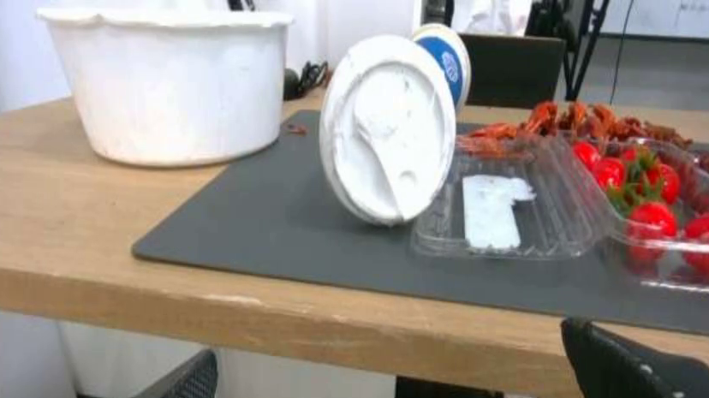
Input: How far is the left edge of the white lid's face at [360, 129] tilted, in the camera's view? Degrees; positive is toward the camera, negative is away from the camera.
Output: 4
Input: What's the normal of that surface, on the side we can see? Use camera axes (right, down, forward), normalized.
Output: [0.05, 0.18, -0.98]
